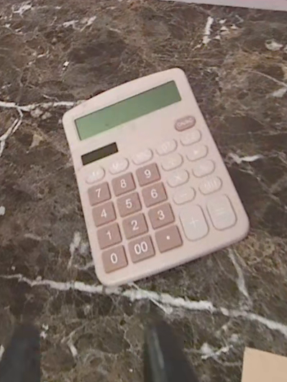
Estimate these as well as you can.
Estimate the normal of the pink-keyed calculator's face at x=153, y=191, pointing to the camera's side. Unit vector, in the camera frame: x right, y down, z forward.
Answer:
[-0.21, -0.39, -0.89]
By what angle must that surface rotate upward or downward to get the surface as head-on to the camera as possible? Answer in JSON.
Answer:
{"turn": "down", "degrees": 24}
